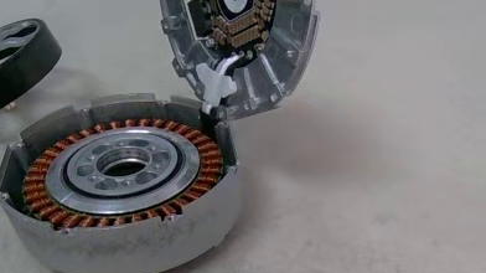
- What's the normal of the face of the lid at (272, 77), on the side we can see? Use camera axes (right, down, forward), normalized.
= [-0.20, 0.06, -0.98]
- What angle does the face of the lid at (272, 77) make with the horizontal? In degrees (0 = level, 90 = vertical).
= 63 degrees
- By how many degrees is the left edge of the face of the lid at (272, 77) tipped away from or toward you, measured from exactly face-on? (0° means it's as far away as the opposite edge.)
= away by 8 degrees
